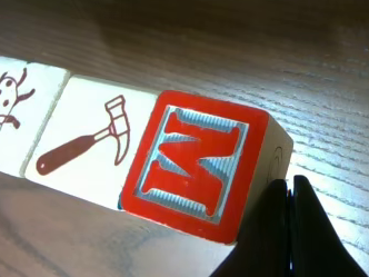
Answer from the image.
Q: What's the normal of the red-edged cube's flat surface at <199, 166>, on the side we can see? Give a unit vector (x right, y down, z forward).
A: x=-0.43, y=-0.22, z=-0.88
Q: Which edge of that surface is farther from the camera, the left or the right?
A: left
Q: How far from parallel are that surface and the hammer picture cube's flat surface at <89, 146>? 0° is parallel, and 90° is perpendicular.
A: 2°
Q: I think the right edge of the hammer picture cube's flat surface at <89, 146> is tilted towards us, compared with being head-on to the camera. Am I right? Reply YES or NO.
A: YES
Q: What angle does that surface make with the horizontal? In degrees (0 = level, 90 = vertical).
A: 30°
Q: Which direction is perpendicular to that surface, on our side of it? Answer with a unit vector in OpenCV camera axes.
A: x=-0.46, y=-0.21, z=-0.86
